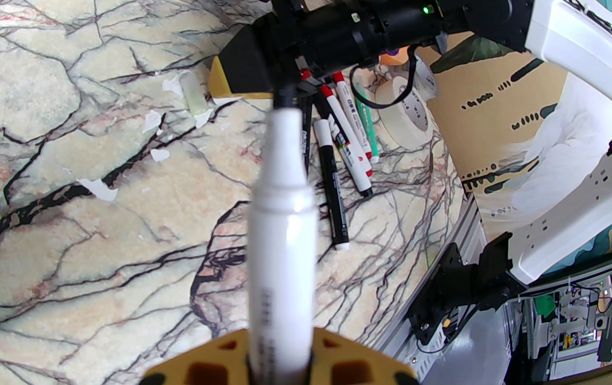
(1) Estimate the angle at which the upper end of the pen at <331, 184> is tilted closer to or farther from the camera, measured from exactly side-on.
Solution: Farther by 13 deg
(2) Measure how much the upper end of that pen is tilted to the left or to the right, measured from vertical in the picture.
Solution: Left by 9 deg
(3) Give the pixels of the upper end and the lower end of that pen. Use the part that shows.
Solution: <320, 119> and <341, 250>
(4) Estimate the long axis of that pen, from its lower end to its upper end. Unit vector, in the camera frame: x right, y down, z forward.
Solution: x=-0.14, y=-0.97, z=0.21
